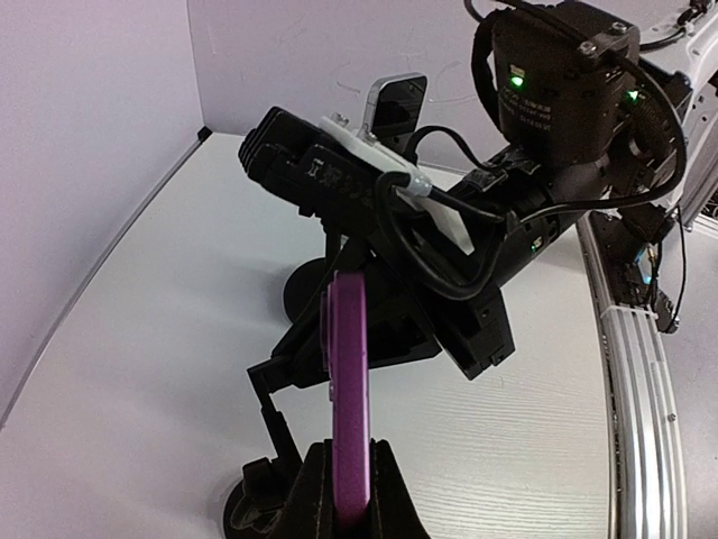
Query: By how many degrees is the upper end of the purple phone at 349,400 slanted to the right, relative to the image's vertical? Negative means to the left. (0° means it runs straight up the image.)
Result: -2
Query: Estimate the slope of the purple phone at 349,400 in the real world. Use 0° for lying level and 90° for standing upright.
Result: 8°
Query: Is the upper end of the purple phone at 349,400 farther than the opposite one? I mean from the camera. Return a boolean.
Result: true
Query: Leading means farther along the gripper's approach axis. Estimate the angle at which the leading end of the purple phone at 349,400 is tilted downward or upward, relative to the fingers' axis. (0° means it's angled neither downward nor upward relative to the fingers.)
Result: 33° upward
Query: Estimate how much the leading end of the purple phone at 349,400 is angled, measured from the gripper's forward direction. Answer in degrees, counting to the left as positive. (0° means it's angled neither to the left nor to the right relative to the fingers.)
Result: 3
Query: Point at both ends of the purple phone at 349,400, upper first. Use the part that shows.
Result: 345,272 and 355,529
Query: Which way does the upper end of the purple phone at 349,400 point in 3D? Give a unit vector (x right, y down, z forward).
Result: [-0.05, -0.86, 0.51]
